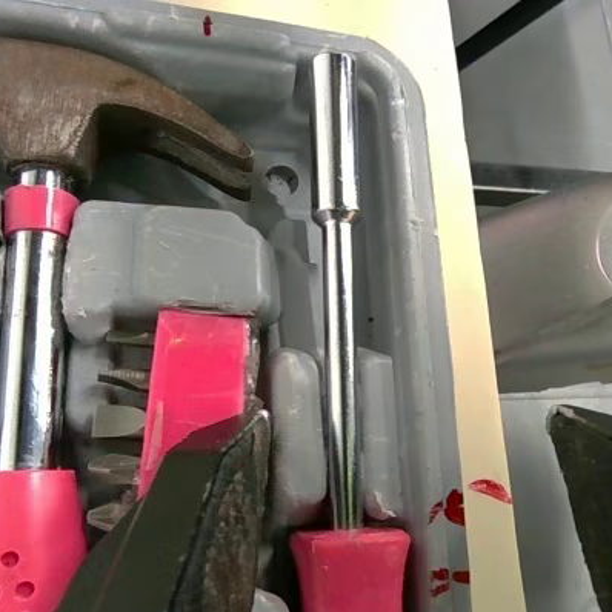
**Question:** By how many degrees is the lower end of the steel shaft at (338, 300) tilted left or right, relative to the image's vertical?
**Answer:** 2° right.

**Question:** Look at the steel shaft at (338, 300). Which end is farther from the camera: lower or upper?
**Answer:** The upper end.

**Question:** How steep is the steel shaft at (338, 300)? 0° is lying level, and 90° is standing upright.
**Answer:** 4°.

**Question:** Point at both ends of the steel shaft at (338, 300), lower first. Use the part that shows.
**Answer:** (346, 529) and (331, 52)

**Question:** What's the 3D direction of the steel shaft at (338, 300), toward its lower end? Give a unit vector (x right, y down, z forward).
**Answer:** [0.02, 0.96, -0.28]

